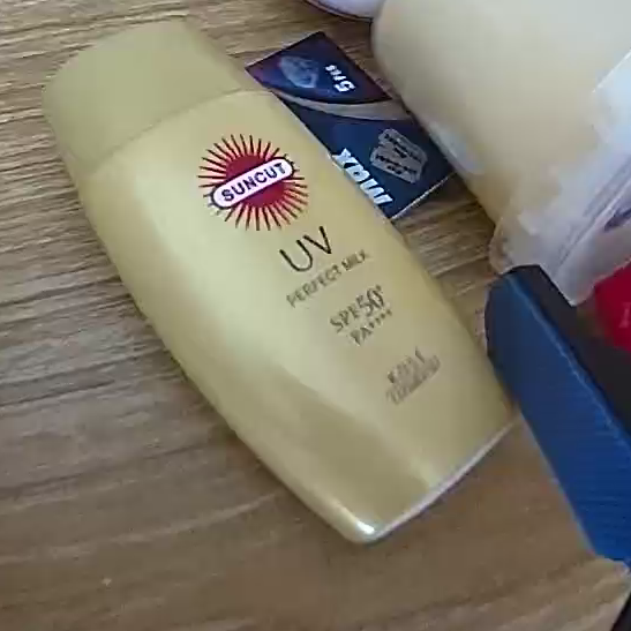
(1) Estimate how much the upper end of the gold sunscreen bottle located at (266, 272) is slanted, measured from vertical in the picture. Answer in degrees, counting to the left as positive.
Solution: 36
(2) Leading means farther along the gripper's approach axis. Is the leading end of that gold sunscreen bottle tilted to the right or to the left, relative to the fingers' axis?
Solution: Left
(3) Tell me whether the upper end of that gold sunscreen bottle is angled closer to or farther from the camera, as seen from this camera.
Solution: Farther
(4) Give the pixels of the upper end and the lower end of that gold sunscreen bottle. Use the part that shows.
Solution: (101, 37) and (436, 500)
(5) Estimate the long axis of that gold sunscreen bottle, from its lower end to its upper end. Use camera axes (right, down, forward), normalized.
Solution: [-0.58, -0.80, 0.17]
